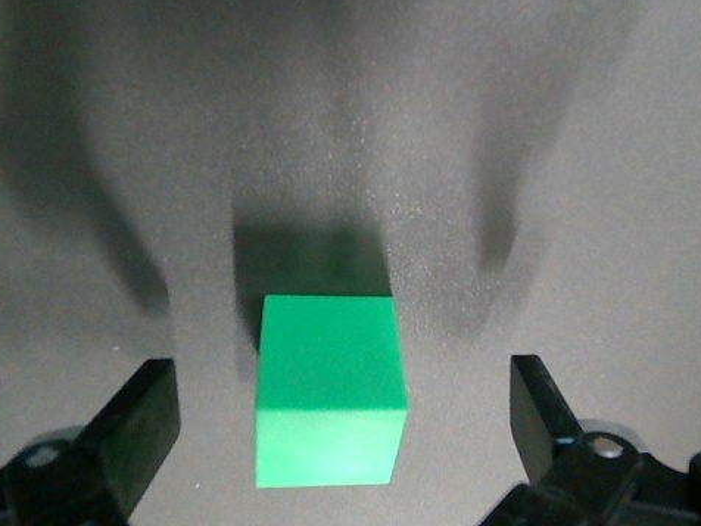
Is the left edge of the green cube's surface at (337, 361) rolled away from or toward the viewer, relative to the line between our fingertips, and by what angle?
toward by 8 deg
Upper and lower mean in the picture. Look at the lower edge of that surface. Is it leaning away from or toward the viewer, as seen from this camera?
toward
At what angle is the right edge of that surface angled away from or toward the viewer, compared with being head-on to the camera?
away by 4 deg
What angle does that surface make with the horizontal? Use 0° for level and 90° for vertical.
86 deg
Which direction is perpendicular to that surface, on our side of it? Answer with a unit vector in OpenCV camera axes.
[0.08, -0.66, -0.75]
